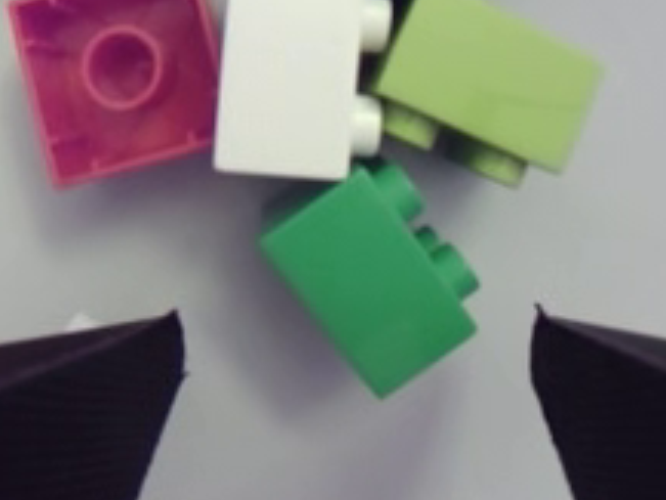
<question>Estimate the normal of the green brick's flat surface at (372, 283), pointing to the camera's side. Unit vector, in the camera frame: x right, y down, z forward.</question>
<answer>(0.08, 0.23, -0.97)</answer>
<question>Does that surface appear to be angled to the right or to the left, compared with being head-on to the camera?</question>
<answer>right</answer>
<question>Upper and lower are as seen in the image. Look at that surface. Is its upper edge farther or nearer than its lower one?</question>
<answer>nearer</answer>
